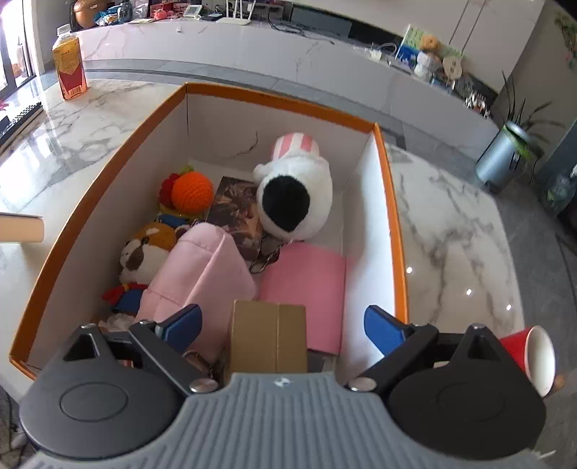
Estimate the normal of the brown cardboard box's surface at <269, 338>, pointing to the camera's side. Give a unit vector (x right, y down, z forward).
[0.06, -0.54, -0.84]
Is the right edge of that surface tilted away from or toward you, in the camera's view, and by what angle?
0°
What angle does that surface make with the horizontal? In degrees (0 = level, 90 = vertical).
8°
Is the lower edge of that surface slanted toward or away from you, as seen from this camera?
toward me
